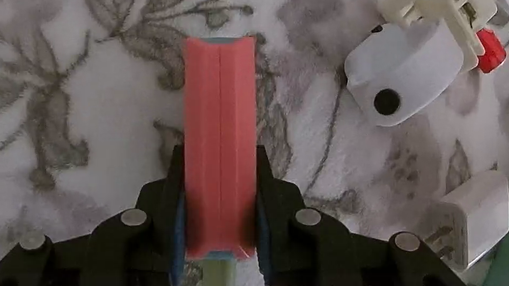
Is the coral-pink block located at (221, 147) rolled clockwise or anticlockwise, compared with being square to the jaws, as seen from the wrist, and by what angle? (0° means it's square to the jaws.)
clockwise by 2 deg
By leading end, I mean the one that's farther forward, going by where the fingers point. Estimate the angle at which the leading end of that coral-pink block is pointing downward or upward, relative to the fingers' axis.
up by 65 deg
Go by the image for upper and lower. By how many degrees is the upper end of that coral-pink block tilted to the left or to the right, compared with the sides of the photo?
right by 2 deg
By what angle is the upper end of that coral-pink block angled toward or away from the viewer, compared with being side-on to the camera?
toward by 4 deg
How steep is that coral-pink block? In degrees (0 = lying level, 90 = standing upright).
3 deg
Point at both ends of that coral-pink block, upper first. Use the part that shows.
(224, 36) and (217, 258)
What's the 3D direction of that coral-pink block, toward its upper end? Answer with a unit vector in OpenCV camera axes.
[0.02, -1.00, -0.05]
